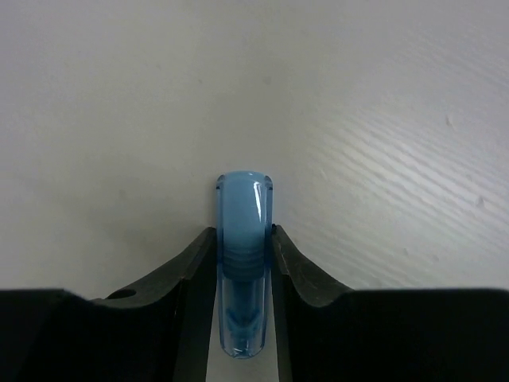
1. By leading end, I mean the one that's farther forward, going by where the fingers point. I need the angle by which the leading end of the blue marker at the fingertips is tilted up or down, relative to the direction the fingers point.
45° up.
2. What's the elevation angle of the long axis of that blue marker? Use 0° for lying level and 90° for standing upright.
6°.
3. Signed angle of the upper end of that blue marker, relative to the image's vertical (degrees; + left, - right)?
1
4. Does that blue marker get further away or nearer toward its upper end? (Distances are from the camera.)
Nearer.
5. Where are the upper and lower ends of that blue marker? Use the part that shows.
(242, 171) and (245, 357)
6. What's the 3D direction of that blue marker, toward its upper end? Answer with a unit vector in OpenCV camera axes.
x=-0.01, y=-1.00, z=-0.08
